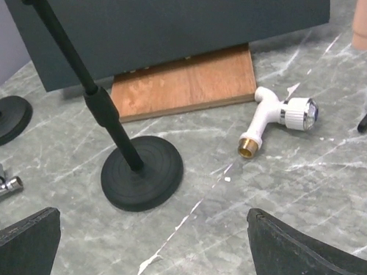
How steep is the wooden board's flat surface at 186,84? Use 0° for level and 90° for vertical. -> 1°
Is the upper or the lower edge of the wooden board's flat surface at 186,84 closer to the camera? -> lower
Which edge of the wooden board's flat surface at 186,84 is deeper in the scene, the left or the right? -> left
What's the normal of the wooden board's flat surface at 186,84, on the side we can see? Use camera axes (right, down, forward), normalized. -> [-0.23, -0.60, -0.77]
